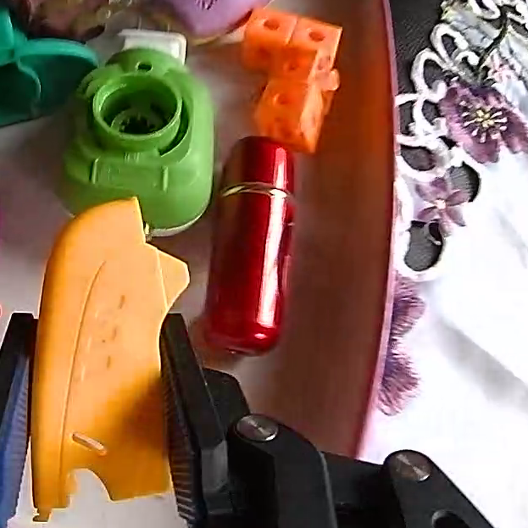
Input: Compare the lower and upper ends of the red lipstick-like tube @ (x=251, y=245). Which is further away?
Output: Upper.
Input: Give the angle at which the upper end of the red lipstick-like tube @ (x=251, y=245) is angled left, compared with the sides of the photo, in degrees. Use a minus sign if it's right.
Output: -5
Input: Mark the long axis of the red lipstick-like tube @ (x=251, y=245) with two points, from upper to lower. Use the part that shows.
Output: (x=258, y=137) and (x=240, y=353)
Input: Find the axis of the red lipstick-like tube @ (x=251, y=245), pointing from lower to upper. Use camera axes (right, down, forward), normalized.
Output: (0.07, -0.94, 0.32)
